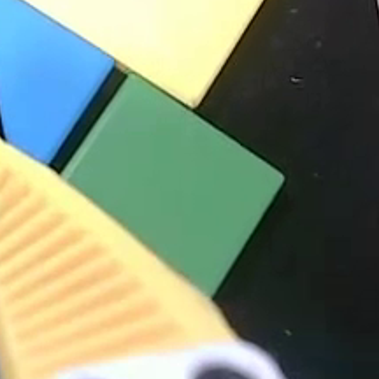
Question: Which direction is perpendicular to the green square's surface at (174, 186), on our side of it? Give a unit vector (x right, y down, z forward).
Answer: [0.24, -0.01, -0.97]

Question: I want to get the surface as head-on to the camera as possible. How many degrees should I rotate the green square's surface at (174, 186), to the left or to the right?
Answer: Turn it left by 13 degrees

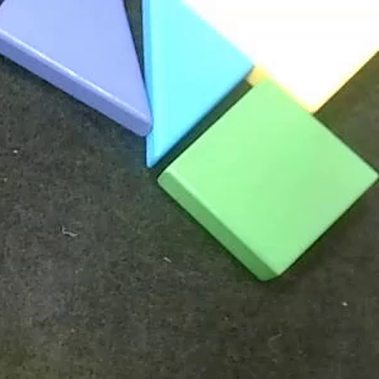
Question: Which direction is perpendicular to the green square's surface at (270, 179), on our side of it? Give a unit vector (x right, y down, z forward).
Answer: [0.34, -0.27, -0.90]

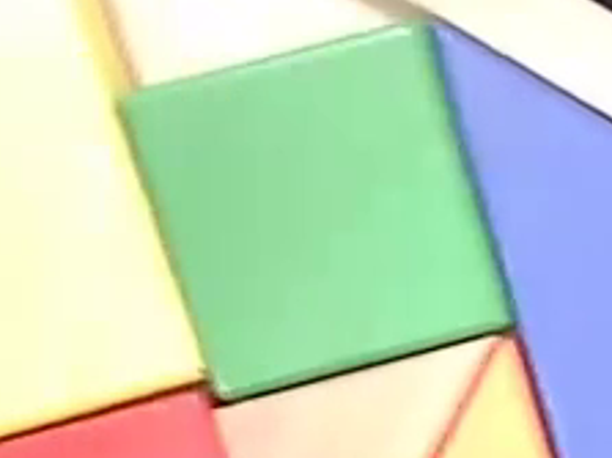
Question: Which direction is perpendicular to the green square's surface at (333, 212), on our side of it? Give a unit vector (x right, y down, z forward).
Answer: [-0.33, -0.12, -0.94]

